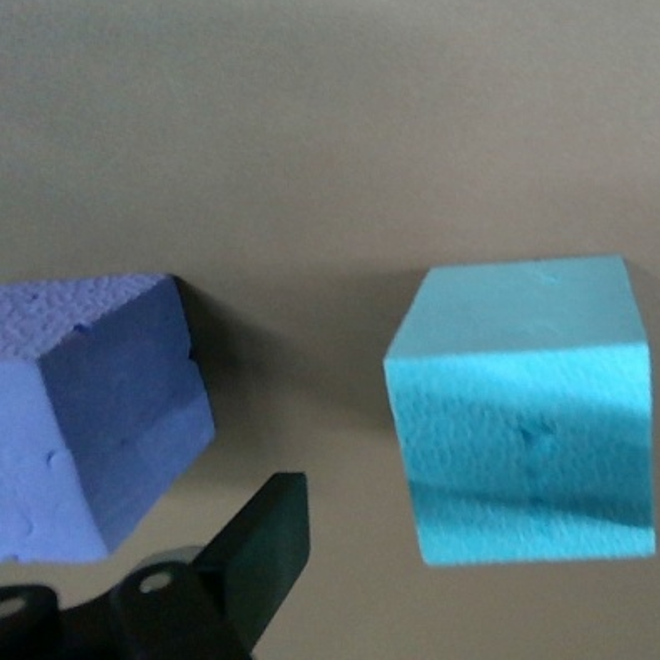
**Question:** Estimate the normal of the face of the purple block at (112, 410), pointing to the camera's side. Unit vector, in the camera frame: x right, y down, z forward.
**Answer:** [0.93, -0.03, -0.37]

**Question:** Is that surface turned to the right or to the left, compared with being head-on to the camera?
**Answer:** right

